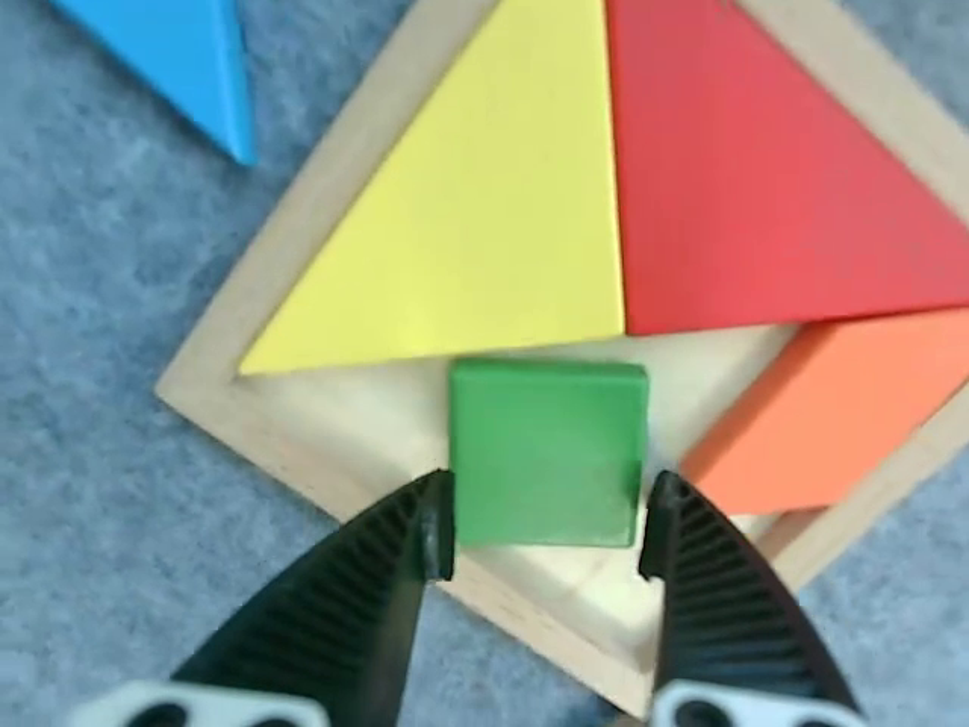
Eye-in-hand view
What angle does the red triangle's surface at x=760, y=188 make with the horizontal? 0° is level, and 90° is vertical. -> 2 deg
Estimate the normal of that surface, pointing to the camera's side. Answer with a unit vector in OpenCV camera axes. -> x=-0.03, y=0.29, z=-0.96
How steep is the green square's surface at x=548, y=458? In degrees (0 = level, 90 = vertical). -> 1 deg
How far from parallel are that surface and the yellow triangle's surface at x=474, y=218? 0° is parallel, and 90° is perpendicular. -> 1 deg
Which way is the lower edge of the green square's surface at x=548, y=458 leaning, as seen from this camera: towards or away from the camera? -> away from the camera
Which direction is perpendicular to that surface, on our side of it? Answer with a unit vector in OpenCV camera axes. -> x=-0.04, y=0.31, z=-0.95
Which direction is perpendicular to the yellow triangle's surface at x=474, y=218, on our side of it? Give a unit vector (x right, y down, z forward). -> x=-0.03, y=0.29, z=-0.96
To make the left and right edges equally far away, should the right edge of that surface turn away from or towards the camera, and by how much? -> turn it 3 deg away from the camera
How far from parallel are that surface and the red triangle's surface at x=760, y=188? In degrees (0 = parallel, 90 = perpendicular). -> 0 deg
